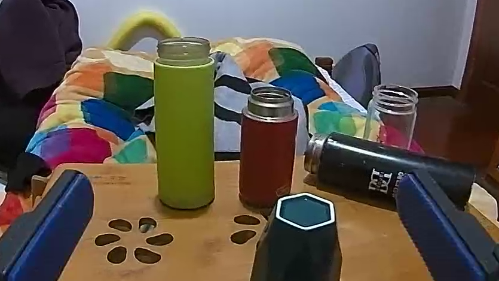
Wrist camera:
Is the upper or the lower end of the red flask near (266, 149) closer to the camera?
the upper end
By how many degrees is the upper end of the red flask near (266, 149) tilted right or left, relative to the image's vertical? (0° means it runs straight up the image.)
7 degrees right
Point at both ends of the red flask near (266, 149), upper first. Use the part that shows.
(273, 85) and (258, 213)
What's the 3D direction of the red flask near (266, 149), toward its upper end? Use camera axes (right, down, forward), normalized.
(0.09, -0.92, -0.38)
